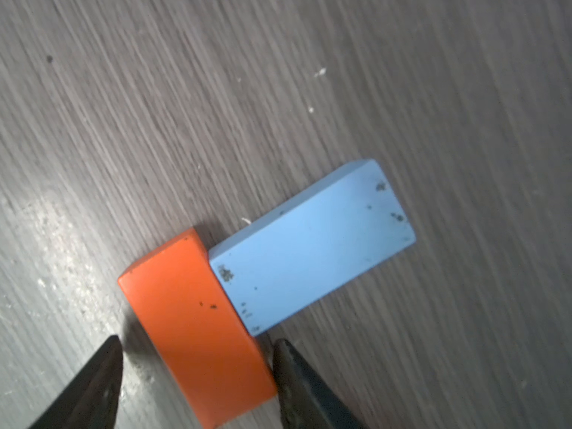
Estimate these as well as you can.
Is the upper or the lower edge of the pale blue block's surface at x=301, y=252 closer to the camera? Upper.
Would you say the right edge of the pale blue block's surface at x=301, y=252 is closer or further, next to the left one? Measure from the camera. Further.
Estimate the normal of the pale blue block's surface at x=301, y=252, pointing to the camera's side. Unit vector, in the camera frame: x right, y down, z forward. x=0.21, y=0.11, z=-0.97
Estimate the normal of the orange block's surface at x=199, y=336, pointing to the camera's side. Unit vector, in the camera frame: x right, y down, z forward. x=0.27, y=0.14, z=-0.95
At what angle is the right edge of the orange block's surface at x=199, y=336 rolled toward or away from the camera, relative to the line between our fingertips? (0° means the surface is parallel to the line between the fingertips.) 4° toward.
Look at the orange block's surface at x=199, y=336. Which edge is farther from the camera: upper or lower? Lower.
